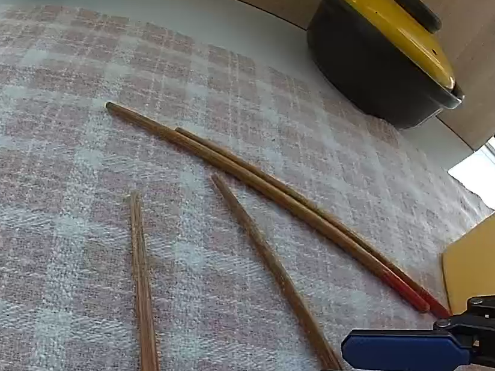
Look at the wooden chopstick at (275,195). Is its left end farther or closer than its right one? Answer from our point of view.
closer
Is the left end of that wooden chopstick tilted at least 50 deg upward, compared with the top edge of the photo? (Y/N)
N
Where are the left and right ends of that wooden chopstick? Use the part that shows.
(105,104) and (428,310)
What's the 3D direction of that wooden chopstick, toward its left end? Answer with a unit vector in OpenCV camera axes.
(-0.85, -0.51, -0.15)
